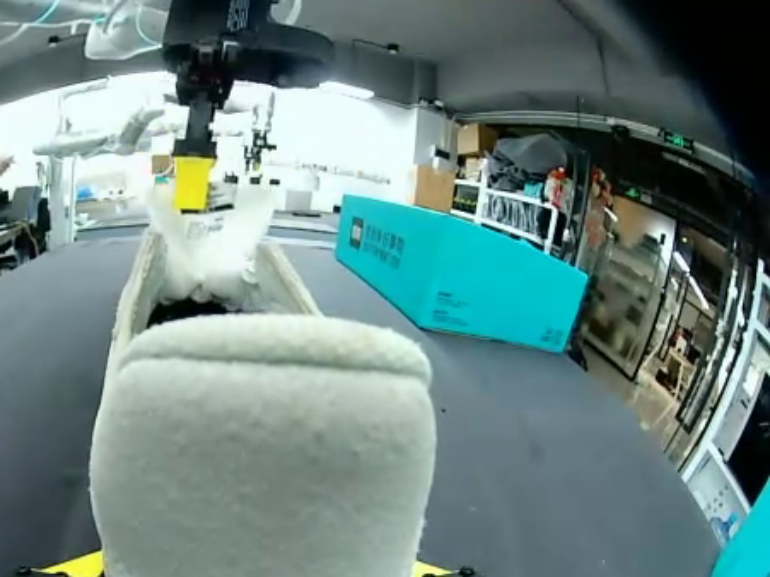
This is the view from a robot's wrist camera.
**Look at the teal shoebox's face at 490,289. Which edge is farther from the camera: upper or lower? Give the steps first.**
Normal (right, down, forward): [0.38, 0.31, -0.87]
Result: lower

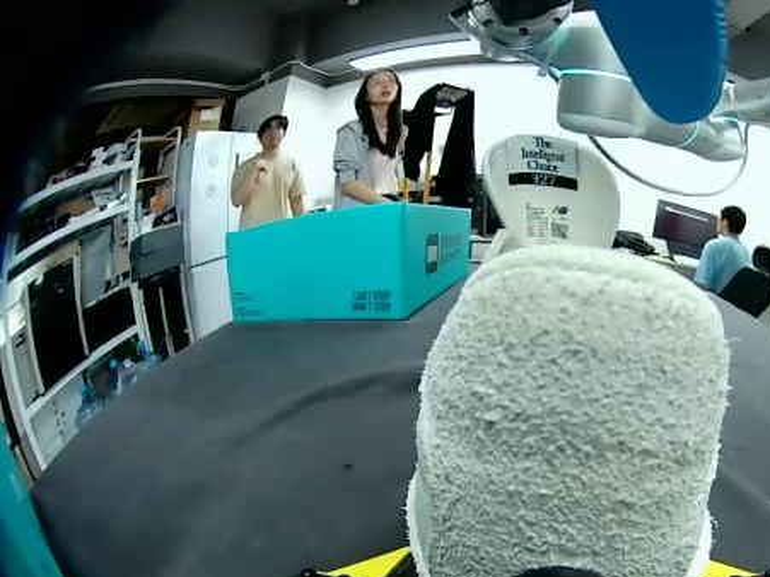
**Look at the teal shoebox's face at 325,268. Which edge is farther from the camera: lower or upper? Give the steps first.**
Normal (right, down, forward): [-0.40, 0.20, -0.89]
Result: lower

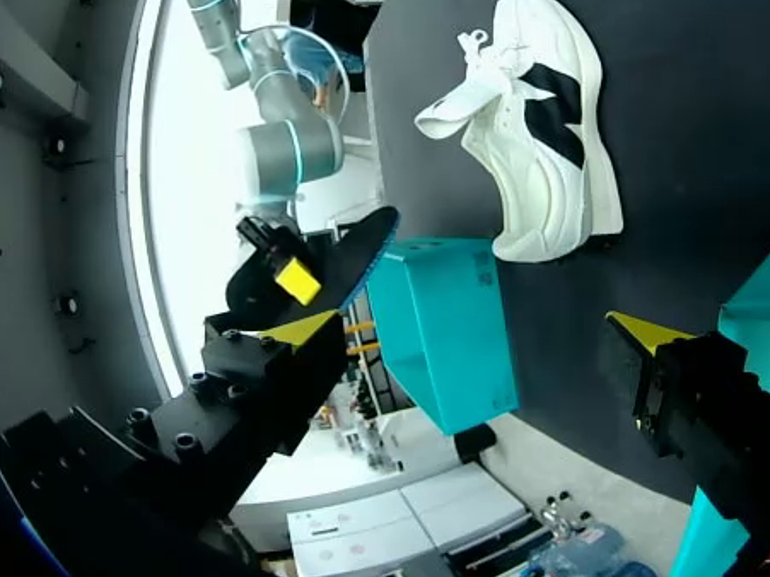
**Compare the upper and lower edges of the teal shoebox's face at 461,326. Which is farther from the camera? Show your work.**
Normal (right, down, forward): [0.25, 0.13, -0.96]
Result: lower

